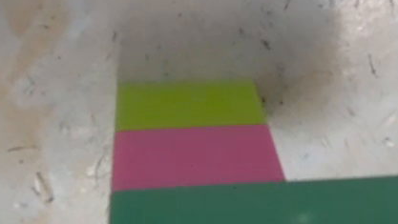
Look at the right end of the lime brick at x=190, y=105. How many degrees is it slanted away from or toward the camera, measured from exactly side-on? 6 degrees away from the camera.
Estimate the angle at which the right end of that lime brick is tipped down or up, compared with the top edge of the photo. 3 degrees up.
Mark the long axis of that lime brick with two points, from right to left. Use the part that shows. x=265, y=101 and x=115, y=109
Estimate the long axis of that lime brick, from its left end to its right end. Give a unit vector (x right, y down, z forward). (0.99, -0.06, 0.12)
